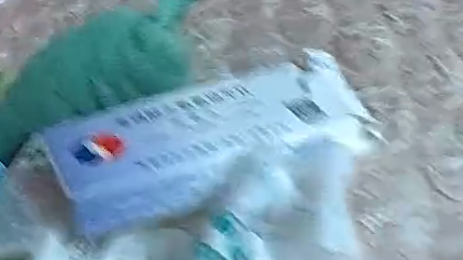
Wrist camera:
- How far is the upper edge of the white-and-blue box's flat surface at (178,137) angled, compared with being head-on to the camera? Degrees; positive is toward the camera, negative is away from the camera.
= -54
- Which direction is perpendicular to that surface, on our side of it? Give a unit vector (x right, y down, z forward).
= x=0.02, y=-0.82, z=-0.58
